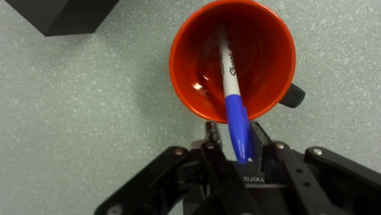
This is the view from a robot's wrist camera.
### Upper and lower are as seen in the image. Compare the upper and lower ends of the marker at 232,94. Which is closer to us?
Lower.

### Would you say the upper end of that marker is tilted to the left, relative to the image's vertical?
Yep.

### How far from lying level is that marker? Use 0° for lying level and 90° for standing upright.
46°.

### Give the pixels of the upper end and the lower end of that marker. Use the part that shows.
221,24 and 244,162

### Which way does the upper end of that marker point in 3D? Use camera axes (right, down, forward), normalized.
[-0.06, -0.89, 0.45]

